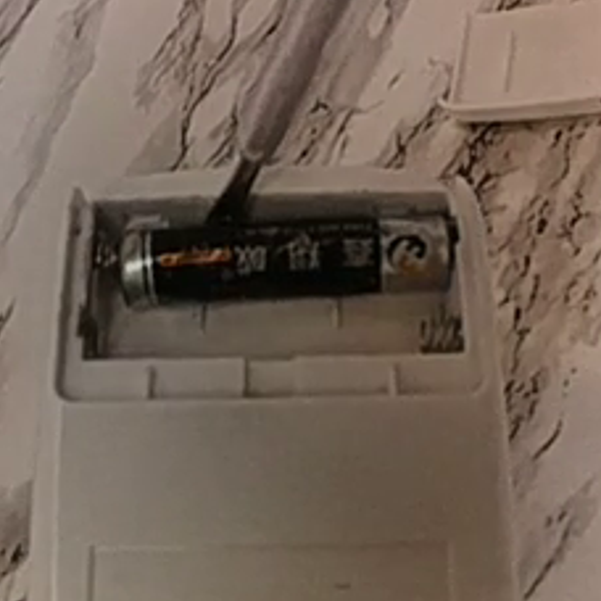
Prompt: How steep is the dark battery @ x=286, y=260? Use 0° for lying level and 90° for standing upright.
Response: 30°

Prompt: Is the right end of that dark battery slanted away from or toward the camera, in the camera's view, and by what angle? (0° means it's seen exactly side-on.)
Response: Away by 1°

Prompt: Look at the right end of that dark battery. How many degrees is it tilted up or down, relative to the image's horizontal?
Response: Up by 4°

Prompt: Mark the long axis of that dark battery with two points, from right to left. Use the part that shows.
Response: x=452, y=250 and x=120, y=273

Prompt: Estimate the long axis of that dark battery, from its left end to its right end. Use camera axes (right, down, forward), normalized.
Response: [1.00, -0.07, 0.03]

